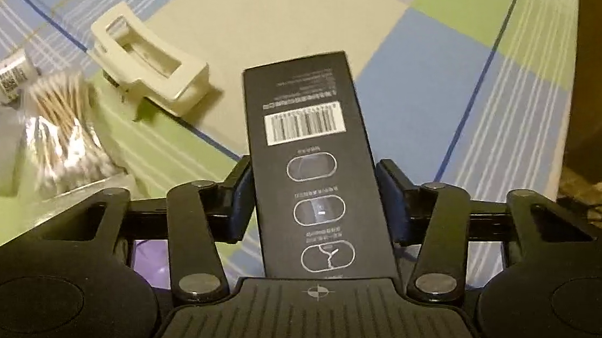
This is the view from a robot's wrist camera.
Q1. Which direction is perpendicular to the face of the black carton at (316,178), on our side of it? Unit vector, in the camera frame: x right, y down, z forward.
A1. (-0.12, -0.31, -0.94)

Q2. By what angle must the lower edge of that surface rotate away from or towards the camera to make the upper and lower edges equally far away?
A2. Turn it away from the camera by 17 degrees

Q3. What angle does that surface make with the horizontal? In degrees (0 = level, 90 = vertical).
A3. 12 degrees

